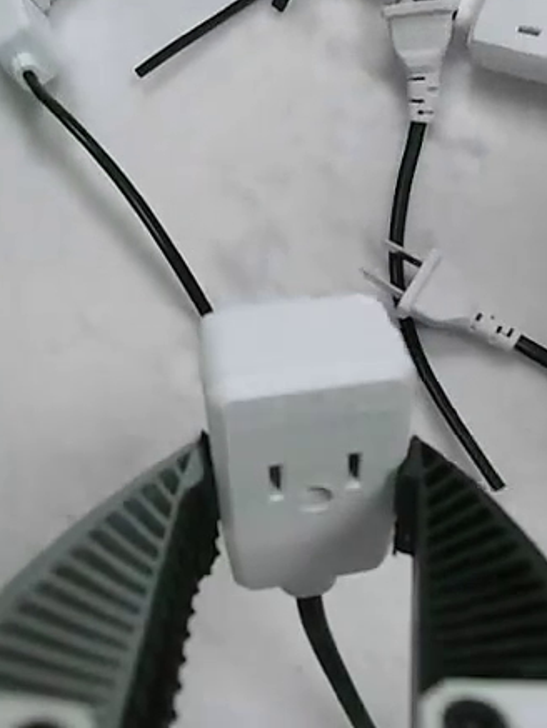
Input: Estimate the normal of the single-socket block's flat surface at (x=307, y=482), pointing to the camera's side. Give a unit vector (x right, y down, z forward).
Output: x=0.13, y=0.61, z=-0.78
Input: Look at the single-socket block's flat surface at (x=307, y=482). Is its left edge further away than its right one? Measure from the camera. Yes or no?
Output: no
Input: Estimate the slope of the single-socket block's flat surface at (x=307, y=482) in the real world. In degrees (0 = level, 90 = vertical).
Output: 39°
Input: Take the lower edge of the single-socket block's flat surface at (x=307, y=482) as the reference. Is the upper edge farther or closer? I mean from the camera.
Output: closer
